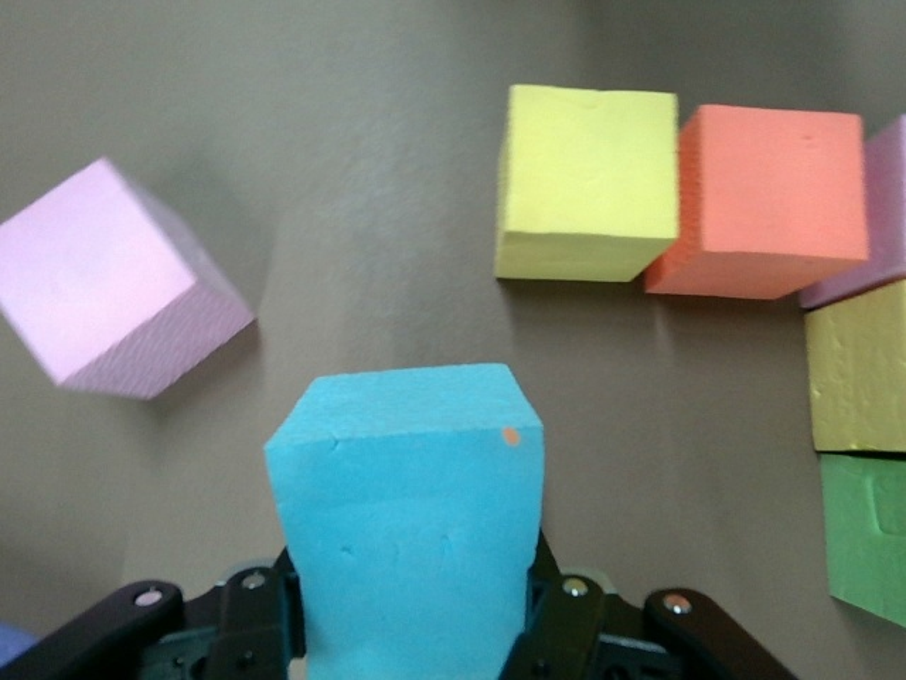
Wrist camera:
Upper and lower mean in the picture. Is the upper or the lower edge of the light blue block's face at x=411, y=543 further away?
the lower edge
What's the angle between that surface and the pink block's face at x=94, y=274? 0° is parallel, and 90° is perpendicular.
19 degrees
